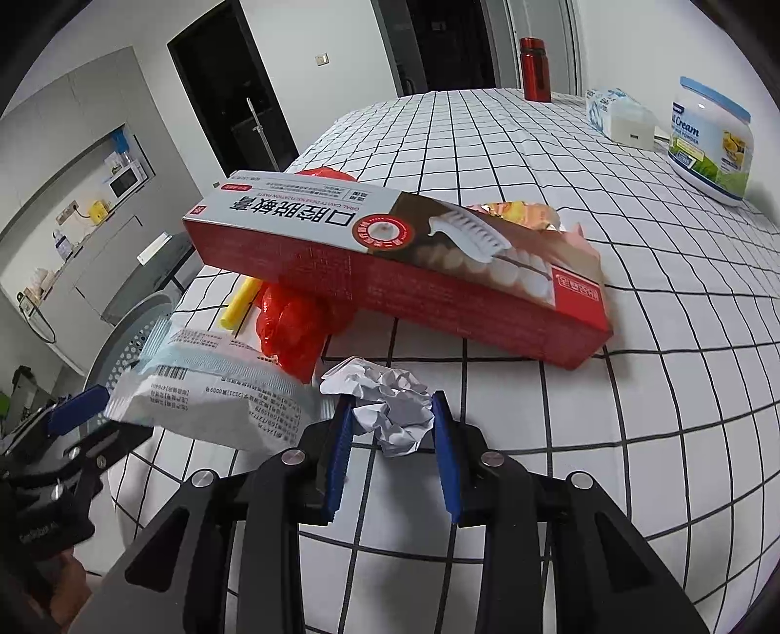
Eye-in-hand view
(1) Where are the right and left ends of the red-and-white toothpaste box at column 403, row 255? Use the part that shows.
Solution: column 614, row 327 and column 184, row 213
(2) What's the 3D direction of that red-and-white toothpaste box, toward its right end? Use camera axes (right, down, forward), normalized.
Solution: (0.95, 0.28, -0.11)
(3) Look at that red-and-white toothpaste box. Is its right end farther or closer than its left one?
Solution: Closer
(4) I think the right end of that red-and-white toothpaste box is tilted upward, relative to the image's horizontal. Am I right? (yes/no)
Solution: No
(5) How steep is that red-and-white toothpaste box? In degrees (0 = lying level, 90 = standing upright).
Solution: 19 deg
